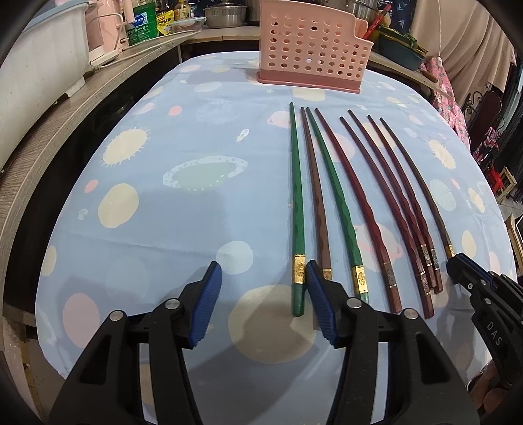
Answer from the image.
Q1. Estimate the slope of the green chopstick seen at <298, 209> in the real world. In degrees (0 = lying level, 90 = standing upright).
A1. 0 deg

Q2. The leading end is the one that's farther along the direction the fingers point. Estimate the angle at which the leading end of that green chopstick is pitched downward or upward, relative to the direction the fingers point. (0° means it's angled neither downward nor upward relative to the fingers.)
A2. up by 43 deg

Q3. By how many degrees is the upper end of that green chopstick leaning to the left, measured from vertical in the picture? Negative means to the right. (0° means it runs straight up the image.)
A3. 2

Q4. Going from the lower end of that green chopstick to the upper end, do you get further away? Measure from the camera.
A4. yes

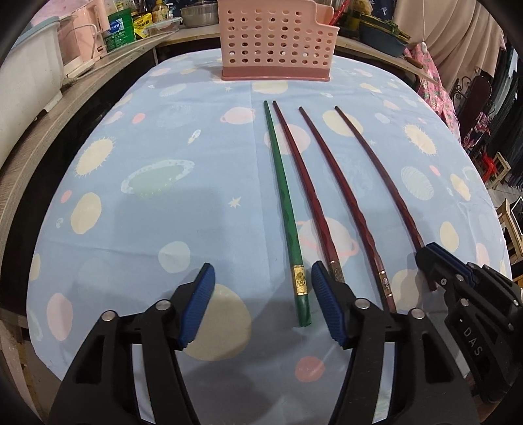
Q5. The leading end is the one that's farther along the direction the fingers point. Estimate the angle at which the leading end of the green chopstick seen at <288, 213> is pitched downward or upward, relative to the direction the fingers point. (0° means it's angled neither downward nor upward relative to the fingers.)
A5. up by 45 deg

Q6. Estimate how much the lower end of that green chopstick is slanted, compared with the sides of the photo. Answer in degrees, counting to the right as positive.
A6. 10

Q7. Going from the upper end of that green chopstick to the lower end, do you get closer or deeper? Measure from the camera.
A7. closer

